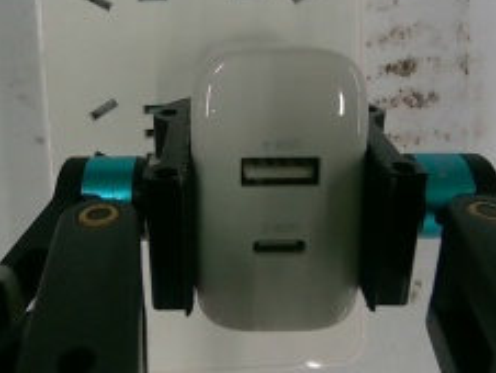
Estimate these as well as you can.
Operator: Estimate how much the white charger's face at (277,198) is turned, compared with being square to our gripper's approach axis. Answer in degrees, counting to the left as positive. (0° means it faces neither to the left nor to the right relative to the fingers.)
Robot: 1
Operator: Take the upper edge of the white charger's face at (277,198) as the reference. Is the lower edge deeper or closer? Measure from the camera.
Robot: Deeper
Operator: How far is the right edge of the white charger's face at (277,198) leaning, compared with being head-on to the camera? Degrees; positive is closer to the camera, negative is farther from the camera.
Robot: -7
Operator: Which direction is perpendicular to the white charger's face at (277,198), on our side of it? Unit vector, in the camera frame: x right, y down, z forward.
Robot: [0.06, 0.31, -0.95]
